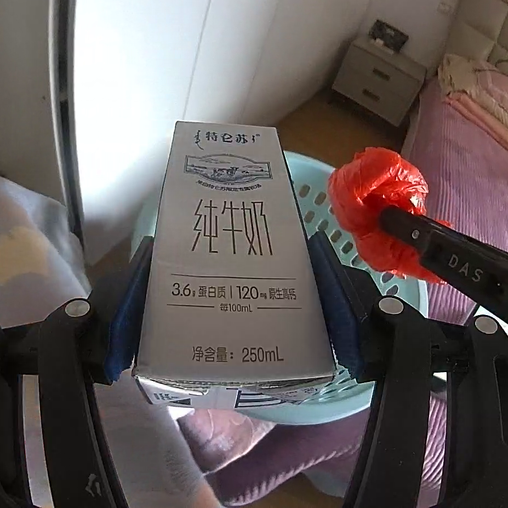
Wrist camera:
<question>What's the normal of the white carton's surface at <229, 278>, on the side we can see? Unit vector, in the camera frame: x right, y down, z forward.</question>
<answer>(0.13, -0.59, -0.79)</answer>
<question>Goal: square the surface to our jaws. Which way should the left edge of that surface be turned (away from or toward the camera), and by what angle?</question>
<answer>Turn it 4° away from the camera.</answer>
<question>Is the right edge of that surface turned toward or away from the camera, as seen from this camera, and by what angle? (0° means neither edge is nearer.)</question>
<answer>5° away.</answer>
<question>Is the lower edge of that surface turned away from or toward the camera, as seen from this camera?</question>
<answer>Toward.</answer>
